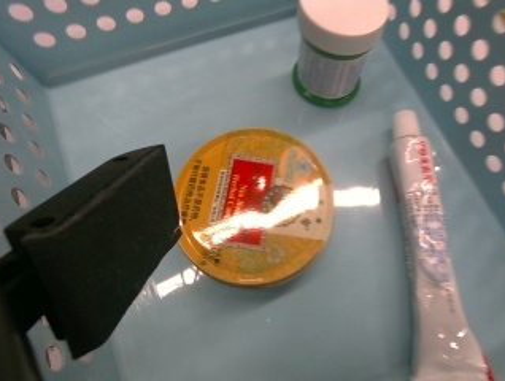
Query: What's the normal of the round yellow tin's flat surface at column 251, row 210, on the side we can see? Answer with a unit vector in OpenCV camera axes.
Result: x=-0.08, y=-0.31, z=-0.95
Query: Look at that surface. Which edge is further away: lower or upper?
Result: upper
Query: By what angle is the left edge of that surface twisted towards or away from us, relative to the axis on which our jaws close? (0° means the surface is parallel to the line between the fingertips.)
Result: 6° towards
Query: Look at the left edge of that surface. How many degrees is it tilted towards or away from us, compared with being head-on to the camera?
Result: 5° away
